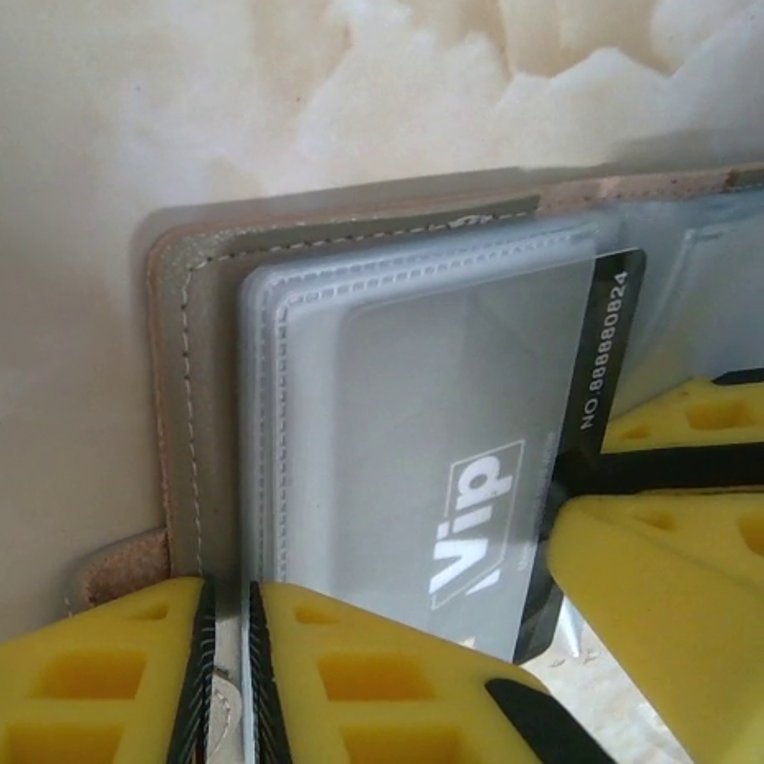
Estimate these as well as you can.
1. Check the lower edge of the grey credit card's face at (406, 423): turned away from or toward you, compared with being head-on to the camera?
Away.
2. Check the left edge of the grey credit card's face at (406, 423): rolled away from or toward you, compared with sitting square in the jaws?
Toward.
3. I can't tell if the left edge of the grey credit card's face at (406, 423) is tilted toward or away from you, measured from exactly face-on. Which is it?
Toward.
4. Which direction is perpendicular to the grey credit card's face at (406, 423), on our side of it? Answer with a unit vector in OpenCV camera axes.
x=0.60, y=0.37, z=-0.71
